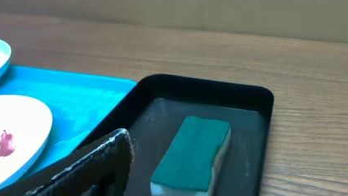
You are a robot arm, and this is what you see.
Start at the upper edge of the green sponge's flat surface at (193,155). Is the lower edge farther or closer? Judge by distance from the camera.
Closer
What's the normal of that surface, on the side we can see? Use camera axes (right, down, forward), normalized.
(-0.11, -0.81, -0.58)
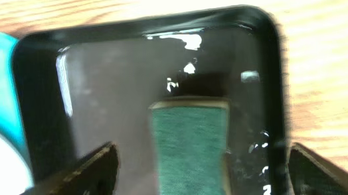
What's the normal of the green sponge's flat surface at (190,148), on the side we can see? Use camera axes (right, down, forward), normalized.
(-0.19, 0.23, -0.95)
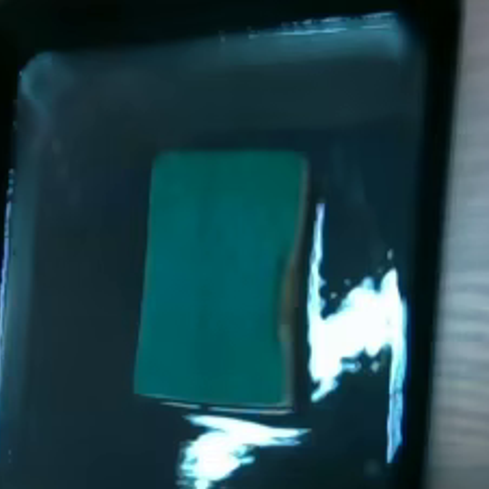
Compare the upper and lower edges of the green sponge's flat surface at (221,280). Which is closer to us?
Lower
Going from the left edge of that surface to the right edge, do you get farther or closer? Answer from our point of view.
Closer
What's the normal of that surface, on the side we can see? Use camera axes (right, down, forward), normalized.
(-0.17, -0.22, -0.96)
